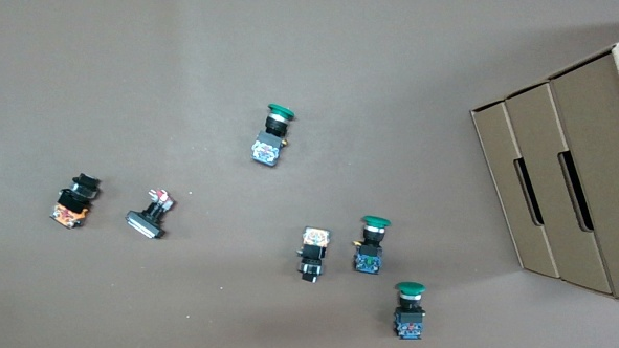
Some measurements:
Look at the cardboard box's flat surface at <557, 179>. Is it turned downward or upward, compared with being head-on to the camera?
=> Down.
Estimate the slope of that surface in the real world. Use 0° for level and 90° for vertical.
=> 90°.
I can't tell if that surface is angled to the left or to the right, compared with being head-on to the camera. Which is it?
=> Left.
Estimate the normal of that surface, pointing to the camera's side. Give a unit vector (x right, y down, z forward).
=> (-0.93, 0.37, -0.06)
